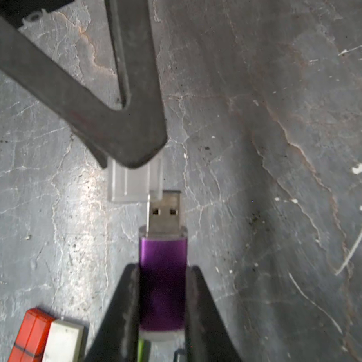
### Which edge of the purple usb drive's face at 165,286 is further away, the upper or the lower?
lower

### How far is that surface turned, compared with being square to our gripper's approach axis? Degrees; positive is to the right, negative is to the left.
6

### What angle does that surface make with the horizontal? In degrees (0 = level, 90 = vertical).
20 degrees

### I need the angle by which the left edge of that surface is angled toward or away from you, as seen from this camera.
toward by 5 degrees

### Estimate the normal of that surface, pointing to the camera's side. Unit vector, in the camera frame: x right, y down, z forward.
x=0.14, y=0.09, z=-0.99

